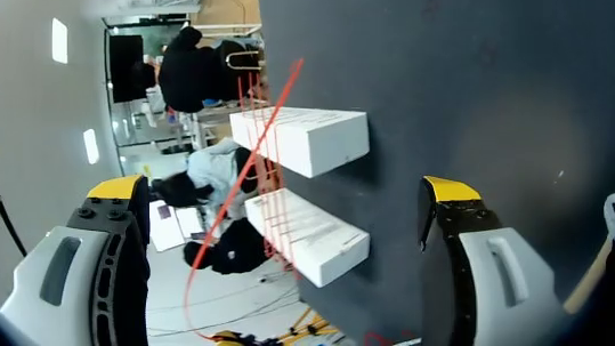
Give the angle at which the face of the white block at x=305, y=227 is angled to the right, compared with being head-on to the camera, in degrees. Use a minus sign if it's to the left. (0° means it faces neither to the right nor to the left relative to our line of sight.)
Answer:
-7
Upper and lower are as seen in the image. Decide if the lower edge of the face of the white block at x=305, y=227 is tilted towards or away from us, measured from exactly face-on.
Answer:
towards us
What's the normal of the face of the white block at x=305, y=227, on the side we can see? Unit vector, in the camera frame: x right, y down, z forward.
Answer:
(-0.08, -0.91, -0.40)
